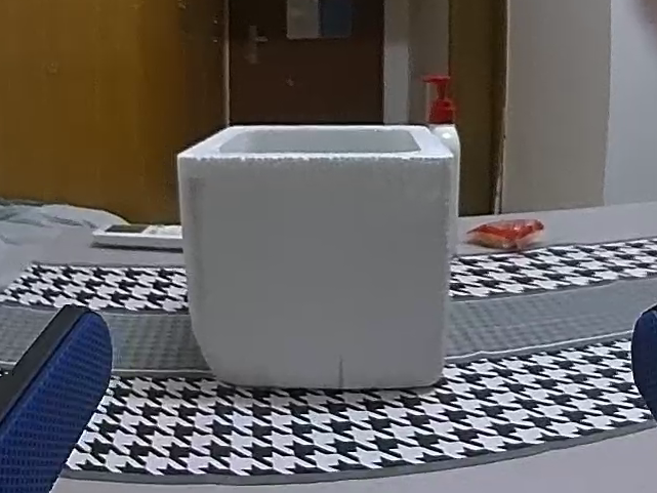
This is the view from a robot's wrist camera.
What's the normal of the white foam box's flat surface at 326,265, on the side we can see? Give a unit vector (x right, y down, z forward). (-0.04, 0.29, -0.96)
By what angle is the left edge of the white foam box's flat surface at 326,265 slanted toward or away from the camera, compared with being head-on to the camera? Away by 3 deg.
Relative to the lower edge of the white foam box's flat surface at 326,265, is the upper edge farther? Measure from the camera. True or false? False.
